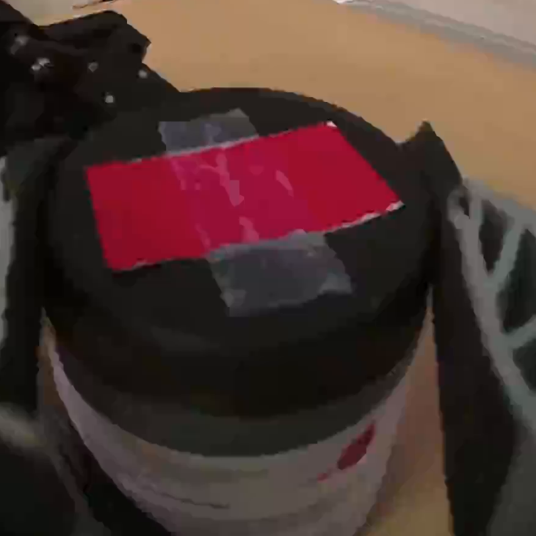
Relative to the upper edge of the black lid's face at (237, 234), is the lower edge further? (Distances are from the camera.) nope
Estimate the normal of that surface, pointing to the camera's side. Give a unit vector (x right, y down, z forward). (0.02, -0.60, -0.80)
